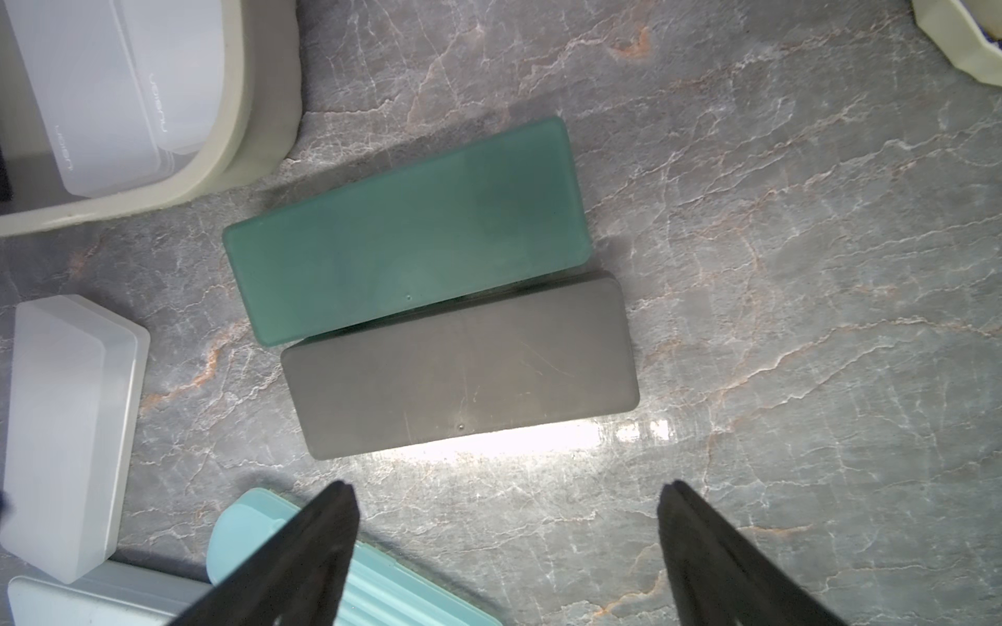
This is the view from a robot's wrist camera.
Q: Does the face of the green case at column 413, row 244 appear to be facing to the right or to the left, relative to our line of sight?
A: Left
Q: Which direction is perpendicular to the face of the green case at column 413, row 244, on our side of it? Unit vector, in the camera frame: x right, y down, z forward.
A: (-0.12, 0.20, -0.97)
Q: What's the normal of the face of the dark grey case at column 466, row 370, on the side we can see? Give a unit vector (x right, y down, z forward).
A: (-0.13, 0.20, -0.97)
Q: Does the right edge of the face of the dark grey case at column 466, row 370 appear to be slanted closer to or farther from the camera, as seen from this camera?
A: Closer
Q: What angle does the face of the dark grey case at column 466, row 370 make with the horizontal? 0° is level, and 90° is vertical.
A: 0°
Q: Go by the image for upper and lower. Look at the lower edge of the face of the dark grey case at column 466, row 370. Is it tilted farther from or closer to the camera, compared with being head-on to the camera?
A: Farther
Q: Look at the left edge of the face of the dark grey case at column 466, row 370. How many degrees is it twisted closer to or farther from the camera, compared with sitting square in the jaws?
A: Farther by 7°
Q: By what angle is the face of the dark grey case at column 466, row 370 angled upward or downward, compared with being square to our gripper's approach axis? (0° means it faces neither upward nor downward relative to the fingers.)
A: Up by 16°
